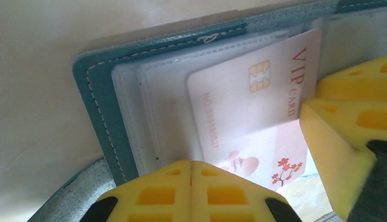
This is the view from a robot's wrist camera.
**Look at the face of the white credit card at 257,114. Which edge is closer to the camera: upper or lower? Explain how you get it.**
Normal (right, down, forward): x=0.38, y=0.49, z=-0.79
Result: upper

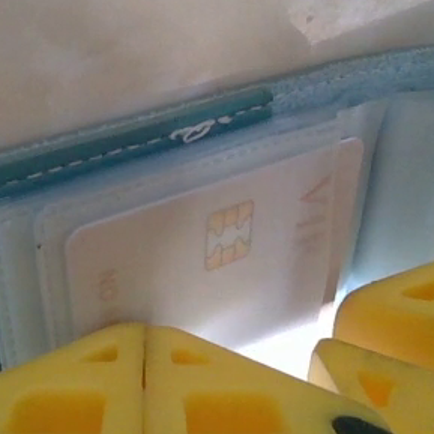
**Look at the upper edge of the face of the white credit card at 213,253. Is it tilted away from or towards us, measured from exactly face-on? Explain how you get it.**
Normal (right, down, forward): x=0.55, y=0.50, z=-0.67
Result: towards

